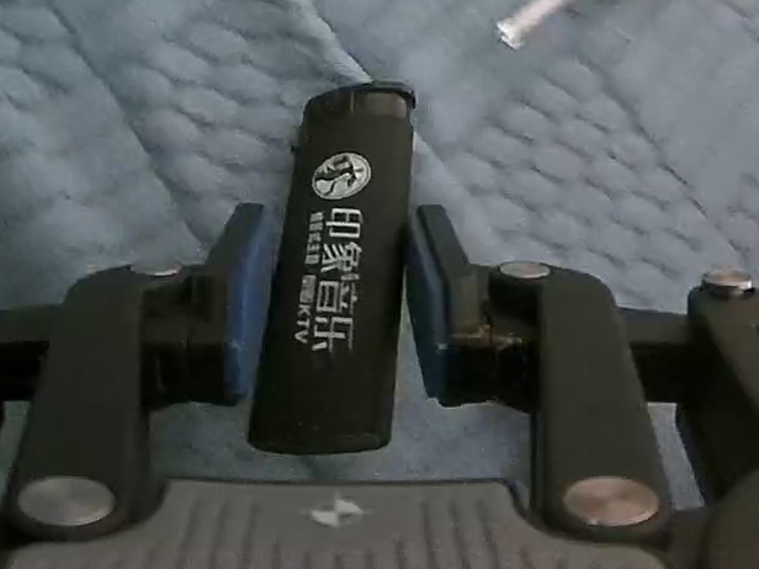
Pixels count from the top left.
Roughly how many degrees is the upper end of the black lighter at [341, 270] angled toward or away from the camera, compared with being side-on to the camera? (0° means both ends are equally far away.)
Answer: 34 degrees away
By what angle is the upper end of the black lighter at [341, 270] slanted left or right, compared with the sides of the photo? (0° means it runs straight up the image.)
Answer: 6 degrees right
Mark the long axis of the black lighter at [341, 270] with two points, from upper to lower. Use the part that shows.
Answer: [362, 79] and [319, 459]
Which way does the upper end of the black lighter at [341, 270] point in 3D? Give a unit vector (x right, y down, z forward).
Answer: x=0.07, y=-0.85, z=0.52
